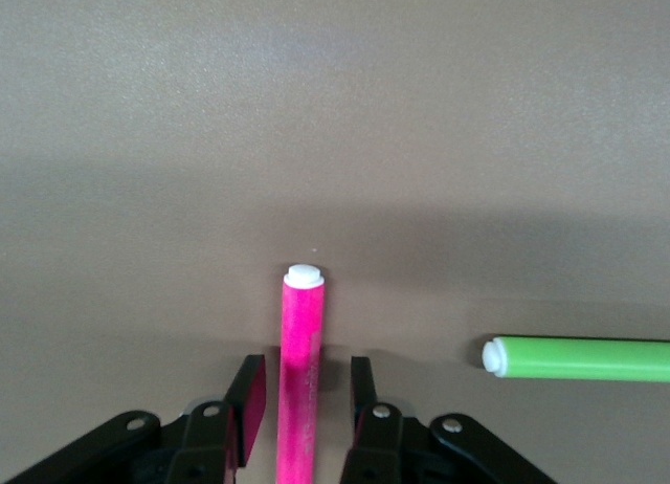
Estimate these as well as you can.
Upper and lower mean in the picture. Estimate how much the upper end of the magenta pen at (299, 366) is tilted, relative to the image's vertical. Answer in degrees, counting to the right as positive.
3

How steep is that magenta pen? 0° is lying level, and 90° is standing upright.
1°

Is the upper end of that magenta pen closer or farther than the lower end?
closer

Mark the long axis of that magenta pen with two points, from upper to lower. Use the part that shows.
(304, 264) and (292, 483)

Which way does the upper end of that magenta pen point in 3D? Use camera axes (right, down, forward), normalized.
[0.07, -0.97, -0.23]

